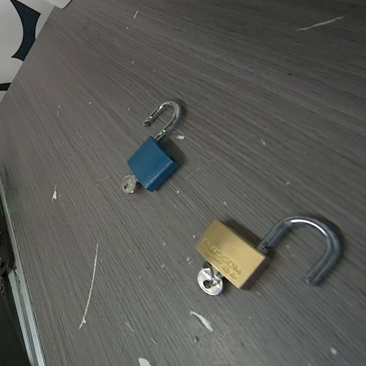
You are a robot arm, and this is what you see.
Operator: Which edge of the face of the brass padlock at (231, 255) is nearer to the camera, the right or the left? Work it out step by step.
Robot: Normal (right, down, forward): x=-0.54, y=-0.25, z=-0.80
Result: the right edge
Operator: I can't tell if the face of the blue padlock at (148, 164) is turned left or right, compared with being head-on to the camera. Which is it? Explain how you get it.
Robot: Normal (right, down, forward): x=-0.53, y=-0.24, z=-0.81
Result: left
